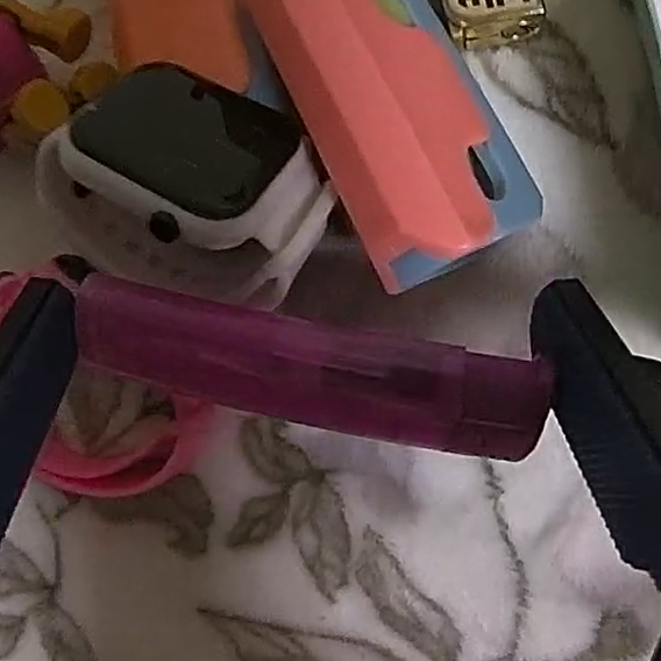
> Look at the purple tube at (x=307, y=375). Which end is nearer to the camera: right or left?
right
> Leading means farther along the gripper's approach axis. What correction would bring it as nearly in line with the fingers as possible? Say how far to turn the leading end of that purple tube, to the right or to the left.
turn it right by 73 degrees
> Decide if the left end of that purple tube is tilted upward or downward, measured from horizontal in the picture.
up
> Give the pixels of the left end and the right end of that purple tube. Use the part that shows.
(x=71, y=311) and (x=547, y=418)
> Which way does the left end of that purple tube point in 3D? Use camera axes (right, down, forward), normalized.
[-0.97, -0.21, 0.16]
